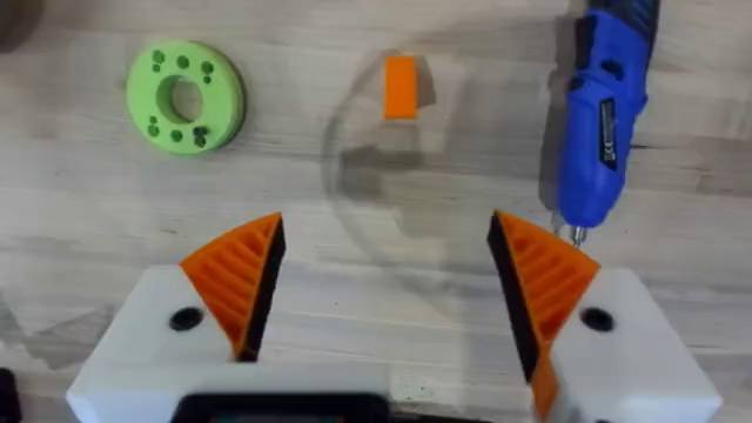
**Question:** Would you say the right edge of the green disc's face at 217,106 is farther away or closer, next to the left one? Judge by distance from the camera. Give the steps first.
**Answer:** Normal (right, down, forward): [-0.08, 0.27, -0.96]
Result: Closer

